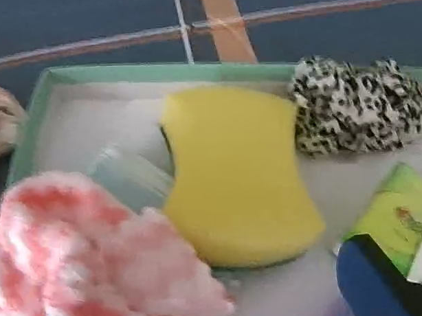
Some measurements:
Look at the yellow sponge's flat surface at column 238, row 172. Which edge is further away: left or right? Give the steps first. Normal (right, down, forward): (0.13, -0.60, -0.79)
Result: Right.
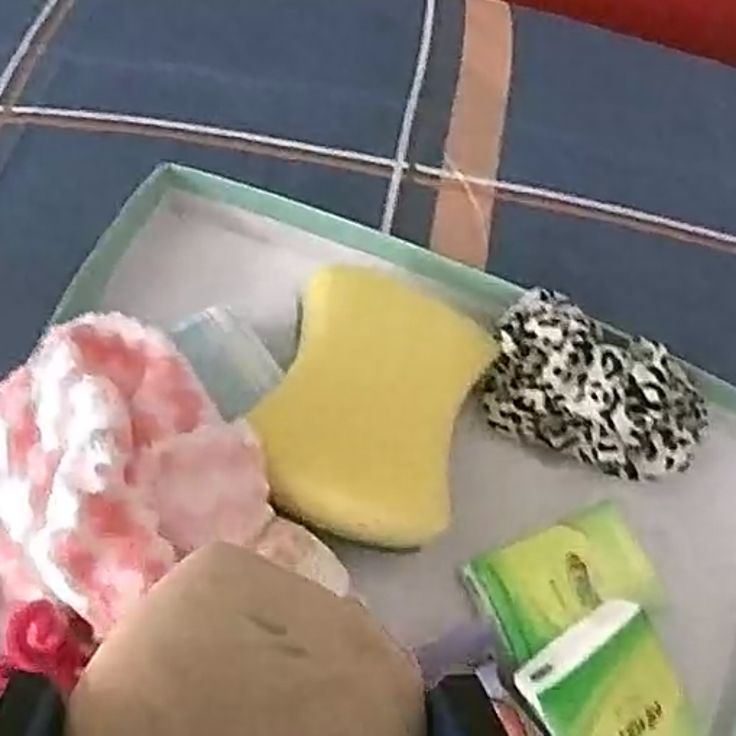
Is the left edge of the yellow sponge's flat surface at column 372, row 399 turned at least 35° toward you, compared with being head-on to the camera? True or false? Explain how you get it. Normal (right, down, forward): (0.27, -0.53, -0.80)
Result: False.
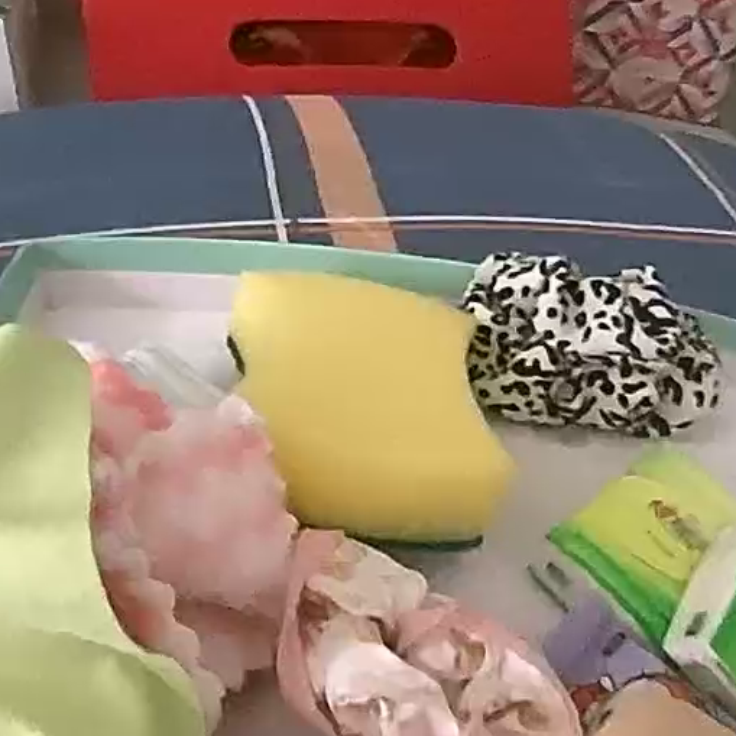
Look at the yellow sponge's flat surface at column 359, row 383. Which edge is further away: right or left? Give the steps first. Normal (right, down, forward): (0.22, -0.82, -0.53)
Result: Right.
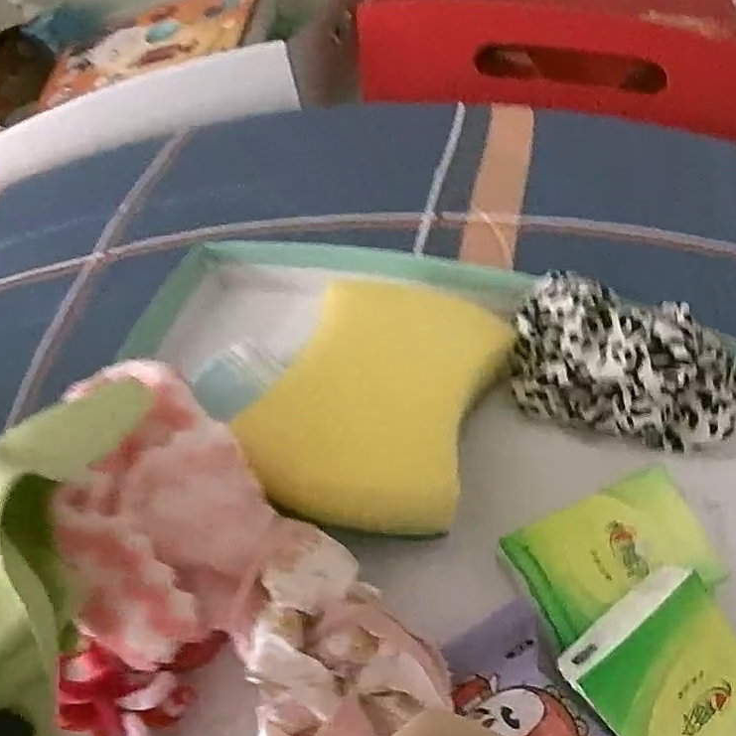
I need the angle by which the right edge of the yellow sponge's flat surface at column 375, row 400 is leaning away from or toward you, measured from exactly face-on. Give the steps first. Normal (right, down, forward): (-0.01, -0.68, -0.73)
Result: 0°.
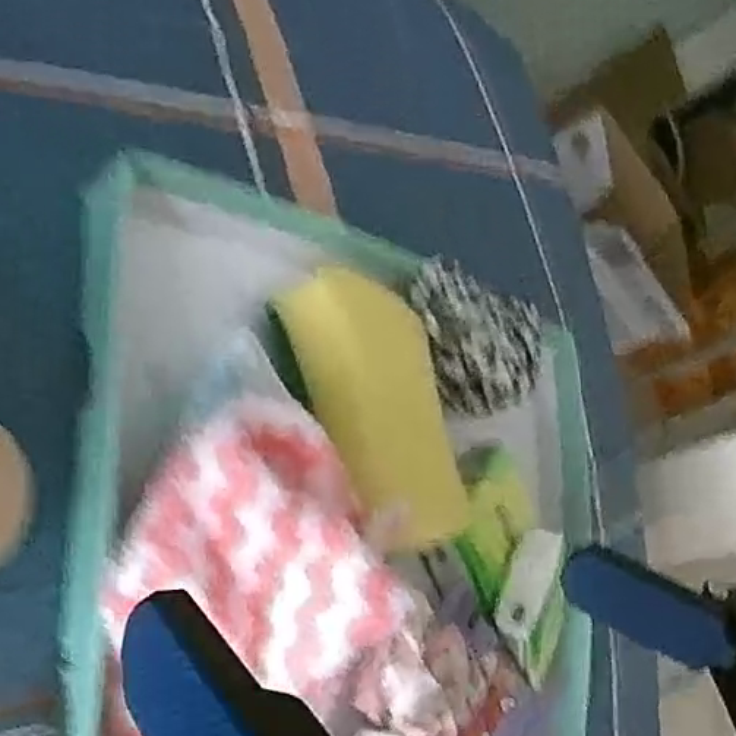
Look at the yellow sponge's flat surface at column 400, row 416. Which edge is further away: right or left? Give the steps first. Normal (right, down, forward): (0.78, -0.40, -0.48)
Result: Right.
